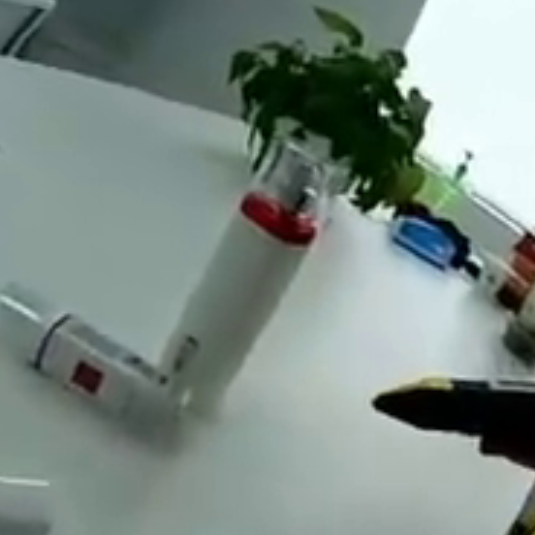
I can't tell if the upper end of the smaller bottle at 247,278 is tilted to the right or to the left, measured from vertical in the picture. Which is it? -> to the right
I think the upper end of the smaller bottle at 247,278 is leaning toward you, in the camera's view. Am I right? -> yes
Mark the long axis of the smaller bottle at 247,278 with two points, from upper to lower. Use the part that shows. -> 313,153 and 176,401
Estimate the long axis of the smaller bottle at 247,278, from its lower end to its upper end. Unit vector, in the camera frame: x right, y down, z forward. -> [0.49, -0.85, -0.20]
